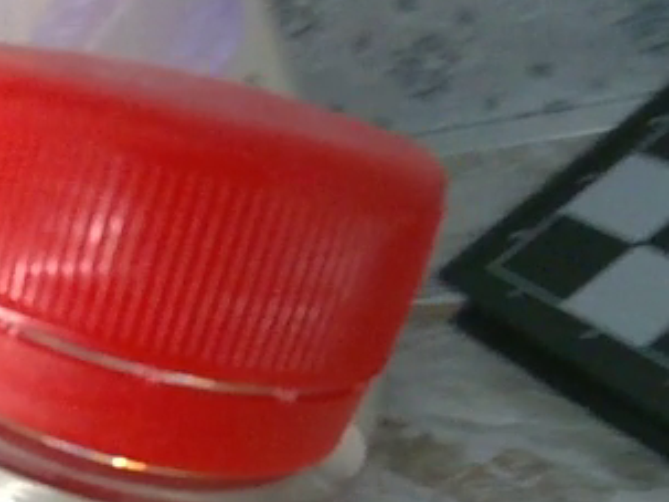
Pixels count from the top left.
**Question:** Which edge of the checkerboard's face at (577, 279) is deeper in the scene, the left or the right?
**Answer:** left

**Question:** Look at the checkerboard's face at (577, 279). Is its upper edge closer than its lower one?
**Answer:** no

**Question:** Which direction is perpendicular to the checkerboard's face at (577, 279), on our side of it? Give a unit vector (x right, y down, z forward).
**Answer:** (-0.31, -0.63, -0.72)

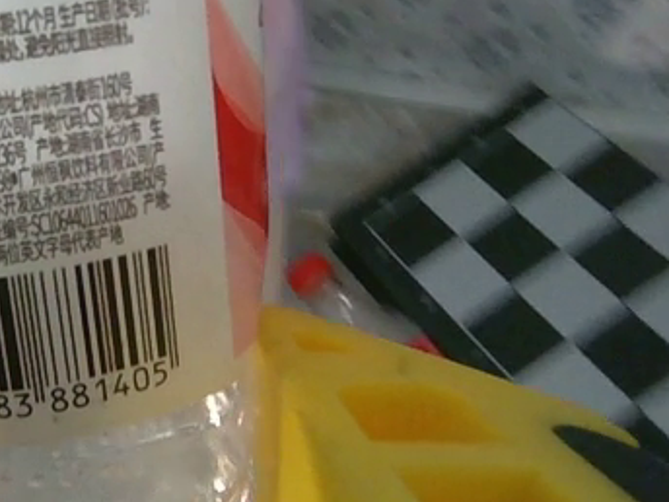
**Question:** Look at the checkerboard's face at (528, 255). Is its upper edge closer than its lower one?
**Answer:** no

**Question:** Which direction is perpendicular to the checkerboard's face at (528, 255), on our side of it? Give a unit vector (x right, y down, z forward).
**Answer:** (-0.01, -0.40, -0.92)

